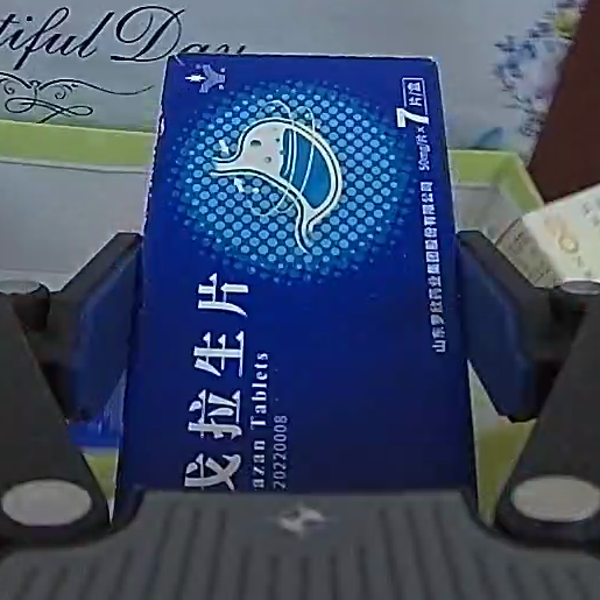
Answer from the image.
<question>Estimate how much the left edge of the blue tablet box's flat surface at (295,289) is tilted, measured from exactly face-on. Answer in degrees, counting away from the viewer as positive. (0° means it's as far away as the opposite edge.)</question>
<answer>-2</answer>
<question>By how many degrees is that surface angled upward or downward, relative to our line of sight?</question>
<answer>27 deg up</answer>
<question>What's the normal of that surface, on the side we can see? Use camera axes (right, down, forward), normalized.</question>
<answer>(0.03, -0.44, -0.90)</answer>
